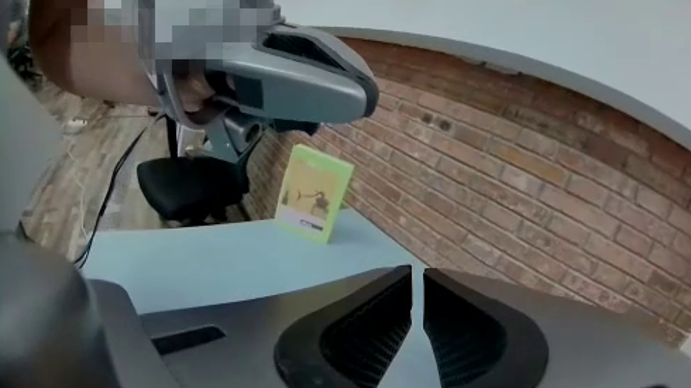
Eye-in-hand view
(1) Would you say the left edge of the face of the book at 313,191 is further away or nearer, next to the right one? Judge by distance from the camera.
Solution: Further away.
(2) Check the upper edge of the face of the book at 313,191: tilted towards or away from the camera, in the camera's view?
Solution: Towards.
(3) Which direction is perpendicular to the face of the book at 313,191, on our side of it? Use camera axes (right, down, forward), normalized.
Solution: x=-0.14, y=0.36, z=-0.92
